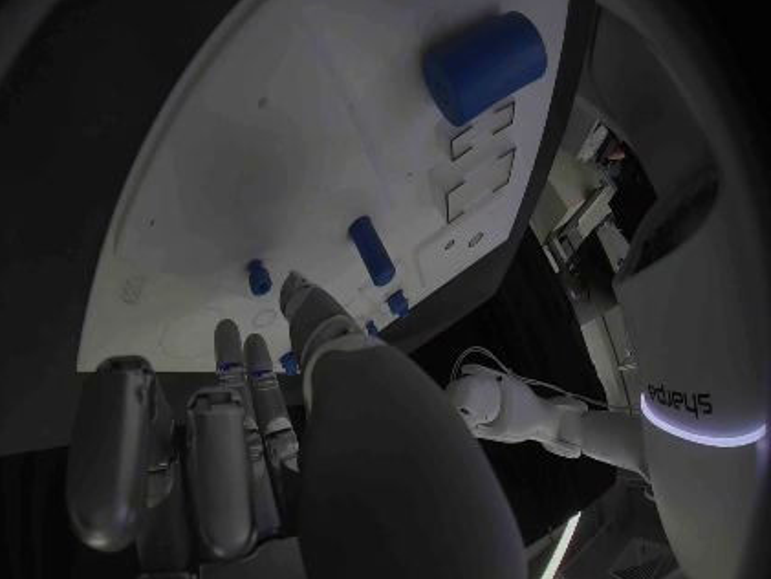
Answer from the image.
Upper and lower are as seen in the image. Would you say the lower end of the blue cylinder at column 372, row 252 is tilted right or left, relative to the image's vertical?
Right
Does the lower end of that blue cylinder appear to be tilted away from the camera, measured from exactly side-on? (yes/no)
No
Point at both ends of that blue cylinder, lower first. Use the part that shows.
column 387, row 283 and column 356, row 220
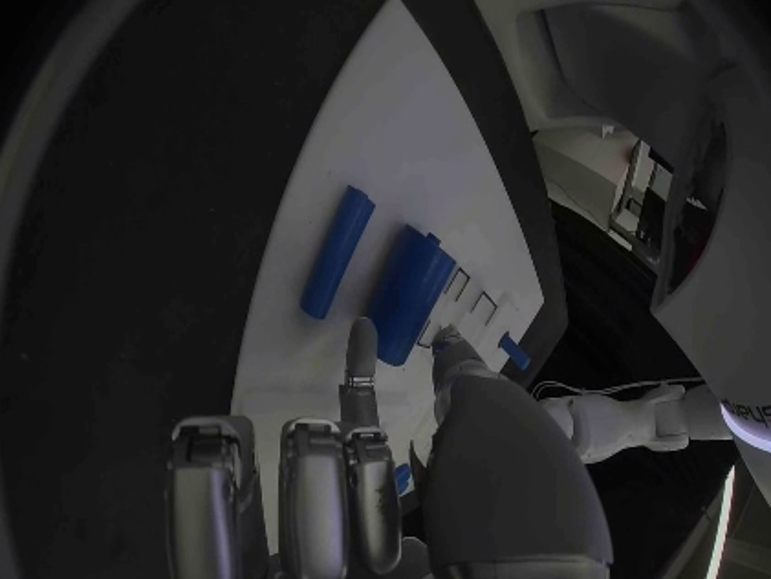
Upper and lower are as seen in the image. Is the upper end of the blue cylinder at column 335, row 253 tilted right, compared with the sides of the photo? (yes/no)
Yes
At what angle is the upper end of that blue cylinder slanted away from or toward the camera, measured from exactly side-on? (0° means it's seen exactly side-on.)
Toward by 6°
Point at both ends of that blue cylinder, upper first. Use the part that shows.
column 363, row 192 and column 311, row 315
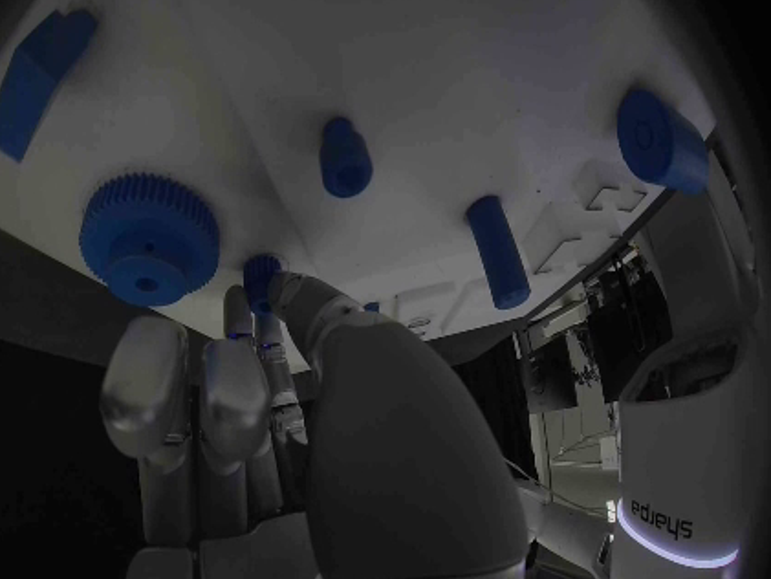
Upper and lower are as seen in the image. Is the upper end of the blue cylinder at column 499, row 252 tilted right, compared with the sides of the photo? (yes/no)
No
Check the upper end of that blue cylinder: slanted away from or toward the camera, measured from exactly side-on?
Away
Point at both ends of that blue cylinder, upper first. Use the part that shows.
column 479, row 199 and column 514, row 306
